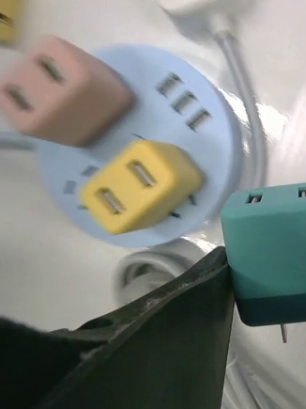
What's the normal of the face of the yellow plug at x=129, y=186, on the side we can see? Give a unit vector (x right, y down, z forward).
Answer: x=-0.38, y=0.09, z=-0.92
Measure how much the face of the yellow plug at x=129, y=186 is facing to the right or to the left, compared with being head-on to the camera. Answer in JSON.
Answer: {"direction": "left", "degrees": 25}
